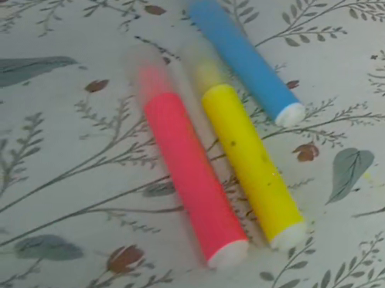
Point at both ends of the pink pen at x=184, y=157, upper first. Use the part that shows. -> x=136, y=47 and x=231, y=265
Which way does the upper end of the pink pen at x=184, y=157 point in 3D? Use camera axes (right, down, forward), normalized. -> x=-0.31, y=-0.73, z=0.60
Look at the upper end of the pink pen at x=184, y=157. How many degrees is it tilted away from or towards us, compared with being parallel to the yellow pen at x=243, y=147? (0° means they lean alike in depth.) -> Away by 3 deg
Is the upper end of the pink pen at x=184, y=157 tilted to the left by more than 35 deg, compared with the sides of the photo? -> No
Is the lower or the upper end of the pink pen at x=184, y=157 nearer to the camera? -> Lower
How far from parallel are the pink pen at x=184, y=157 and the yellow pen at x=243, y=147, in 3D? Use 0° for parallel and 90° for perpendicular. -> 3 deg
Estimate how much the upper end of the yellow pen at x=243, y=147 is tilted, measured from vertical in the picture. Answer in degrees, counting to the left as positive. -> 26
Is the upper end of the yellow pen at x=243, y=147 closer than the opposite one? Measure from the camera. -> No
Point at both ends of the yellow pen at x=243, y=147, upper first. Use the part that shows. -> x=192, y=42 and x=292, y=248
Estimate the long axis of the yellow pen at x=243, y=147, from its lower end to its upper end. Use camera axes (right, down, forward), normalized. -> x=-0.33, y=-0.76, z=0.56
